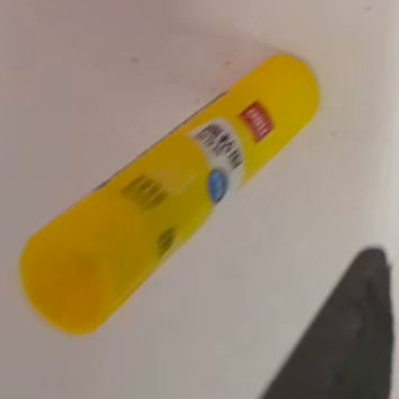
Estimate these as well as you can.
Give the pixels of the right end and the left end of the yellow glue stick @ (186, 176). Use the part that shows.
(308, 68) and (36, 310)

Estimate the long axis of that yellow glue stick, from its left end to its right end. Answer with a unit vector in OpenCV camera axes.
x=0.58, y=-0.52, z=0.62

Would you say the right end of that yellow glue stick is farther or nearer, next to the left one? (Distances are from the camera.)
farther

